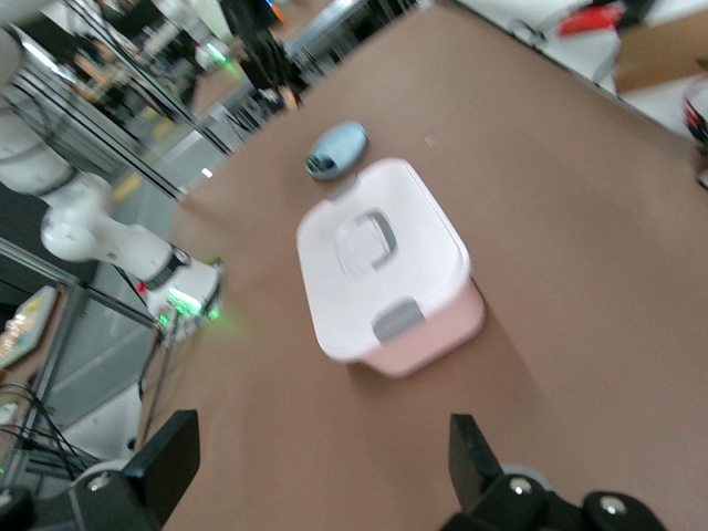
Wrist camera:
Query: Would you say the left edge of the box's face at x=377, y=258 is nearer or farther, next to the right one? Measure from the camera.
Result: farther
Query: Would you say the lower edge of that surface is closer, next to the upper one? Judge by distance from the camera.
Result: yes
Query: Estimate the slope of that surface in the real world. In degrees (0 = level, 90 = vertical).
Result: 1 degree
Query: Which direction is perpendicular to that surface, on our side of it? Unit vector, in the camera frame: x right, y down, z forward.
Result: [-0.54, -0.53, -0.66]
